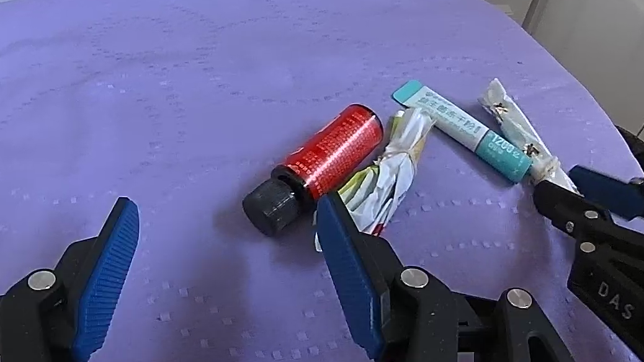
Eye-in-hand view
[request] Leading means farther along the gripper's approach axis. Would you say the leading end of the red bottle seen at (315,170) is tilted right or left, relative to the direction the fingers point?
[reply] right
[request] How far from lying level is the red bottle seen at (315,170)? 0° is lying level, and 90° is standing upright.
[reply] 7°
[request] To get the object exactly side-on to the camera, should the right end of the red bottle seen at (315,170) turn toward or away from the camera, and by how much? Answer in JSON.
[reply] {"turn": "toward", "degrees": 26}
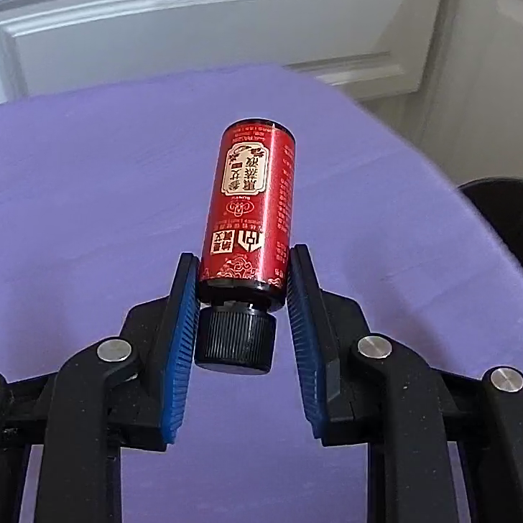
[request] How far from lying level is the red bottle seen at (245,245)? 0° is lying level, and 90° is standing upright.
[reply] 24°
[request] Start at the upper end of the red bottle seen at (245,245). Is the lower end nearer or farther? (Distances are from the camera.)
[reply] nearer
